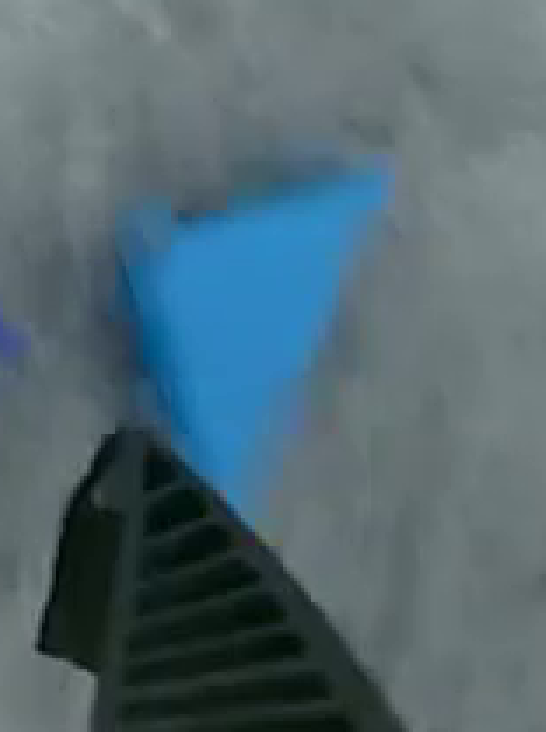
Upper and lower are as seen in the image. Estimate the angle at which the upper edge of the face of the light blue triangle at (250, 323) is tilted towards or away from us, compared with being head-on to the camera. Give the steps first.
Normal (right, down, forward): [0.52, 0.06, -0.85]
Result: towards by 3 degrees
